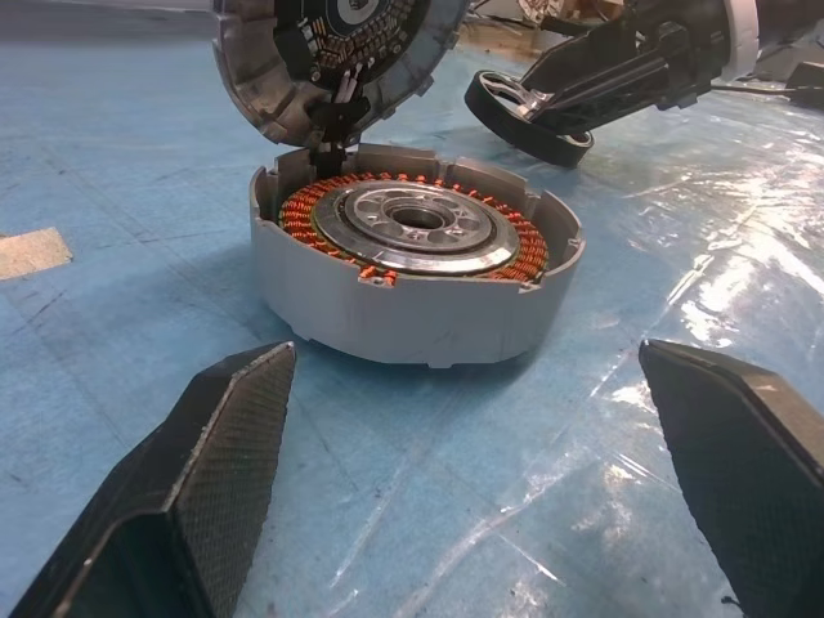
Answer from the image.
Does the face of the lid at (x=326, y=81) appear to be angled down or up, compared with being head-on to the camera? Down.
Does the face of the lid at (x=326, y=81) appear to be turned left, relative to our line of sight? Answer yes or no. No.
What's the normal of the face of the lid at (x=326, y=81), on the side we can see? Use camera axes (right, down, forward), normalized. [0.73, 0.54, -0.42]
